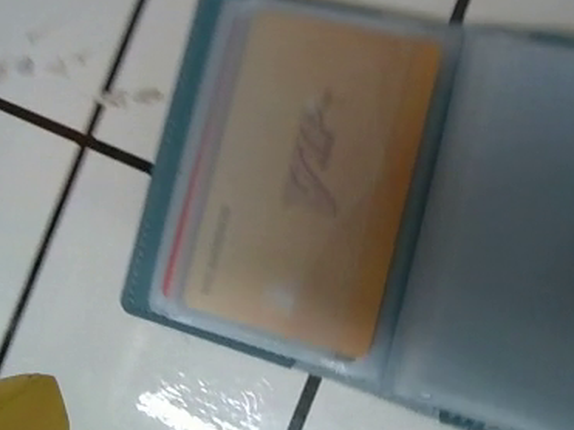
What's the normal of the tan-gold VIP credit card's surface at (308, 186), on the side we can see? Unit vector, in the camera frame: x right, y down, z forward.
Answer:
x=-0.31, y=-0.03, z=-0.95
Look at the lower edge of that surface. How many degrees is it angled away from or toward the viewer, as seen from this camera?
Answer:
5 deg toward the viewer
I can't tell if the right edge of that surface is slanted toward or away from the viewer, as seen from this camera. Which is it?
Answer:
Toward the viewer
